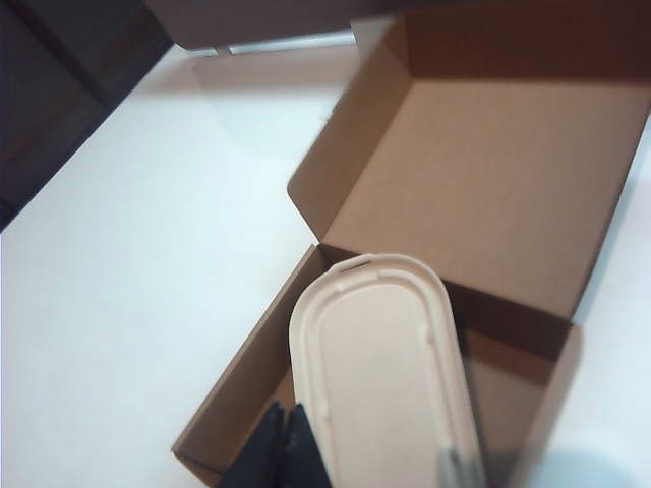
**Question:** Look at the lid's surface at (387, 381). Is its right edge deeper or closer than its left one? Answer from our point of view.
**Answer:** Closer.

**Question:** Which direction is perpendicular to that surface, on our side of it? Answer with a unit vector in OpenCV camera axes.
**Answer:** [-0.52, -0.31, -0.79]

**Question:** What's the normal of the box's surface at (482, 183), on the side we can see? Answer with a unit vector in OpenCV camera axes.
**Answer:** [-0.45, -0.48, -0.75]

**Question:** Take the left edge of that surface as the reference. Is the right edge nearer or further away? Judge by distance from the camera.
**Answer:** Nearer.

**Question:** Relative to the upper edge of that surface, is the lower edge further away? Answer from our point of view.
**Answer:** No.

